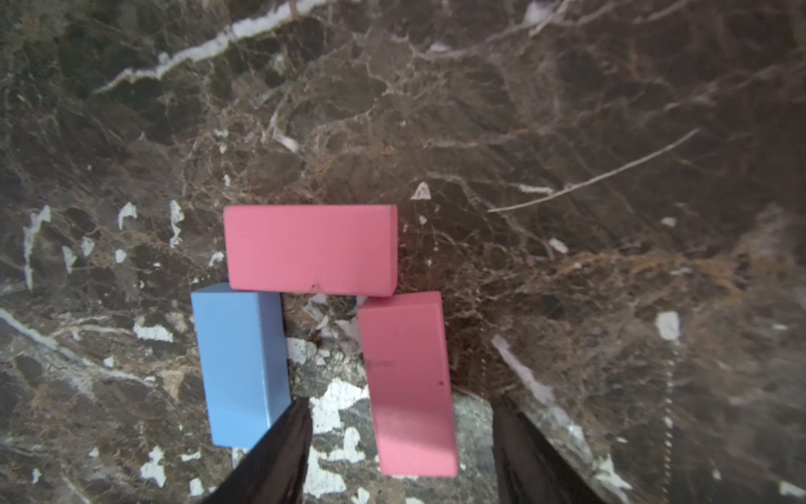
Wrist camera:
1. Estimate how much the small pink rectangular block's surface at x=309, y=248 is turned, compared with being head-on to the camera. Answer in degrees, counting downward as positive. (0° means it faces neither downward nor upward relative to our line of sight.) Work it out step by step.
Normal (right, down, forward): [-0.13, 0.14, -0.98]
Result: 8
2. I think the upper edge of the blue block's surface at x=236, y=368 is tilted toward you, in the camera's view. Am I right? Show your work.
Normal (right, down, forward): [-0.13, 0.15, -0.98]
Result: Yes
